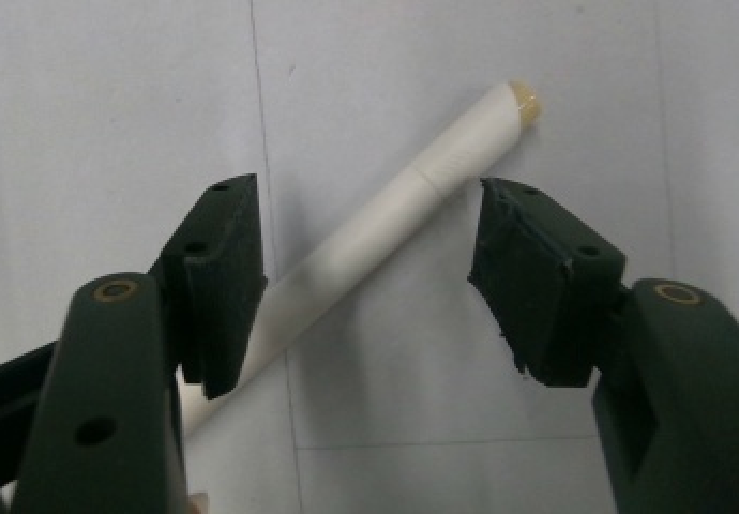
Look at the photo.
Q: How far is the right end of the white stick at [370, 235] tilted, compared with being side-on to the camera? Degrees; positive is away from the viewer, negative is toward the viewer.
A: -6
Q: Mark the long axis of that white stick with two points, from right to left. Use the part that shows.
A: [531, 89] and [221, 372]
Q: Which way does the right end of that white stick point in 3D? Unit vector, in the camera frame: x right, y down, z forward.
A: [0.74, -0.67, -0.11]
